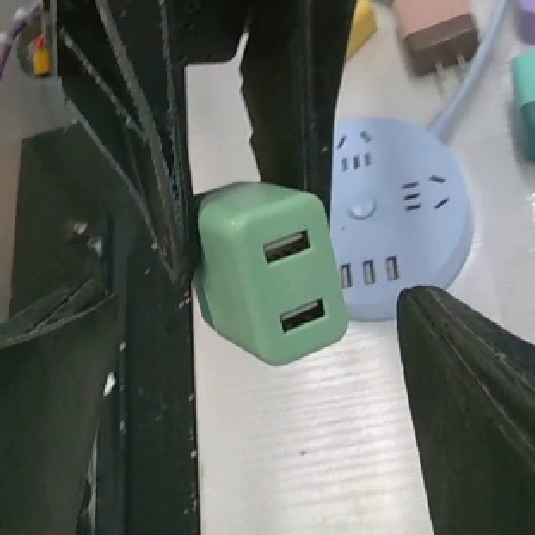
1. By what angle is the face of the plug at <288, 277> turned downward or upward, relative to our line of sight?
12 degrees downward
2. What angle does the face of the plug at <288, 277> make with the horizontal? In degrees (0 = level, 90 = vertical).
51 degrees
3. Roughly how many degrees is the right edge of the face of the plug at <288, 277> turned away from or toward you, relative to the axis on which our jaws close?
21 degrees away from me
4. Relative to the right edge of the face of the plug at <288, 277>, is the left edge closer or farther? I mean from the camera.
Closer
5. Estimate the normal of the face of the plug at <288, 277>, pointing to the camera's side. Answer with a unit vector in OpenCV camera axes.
[0.36, 0.18, -0.92]
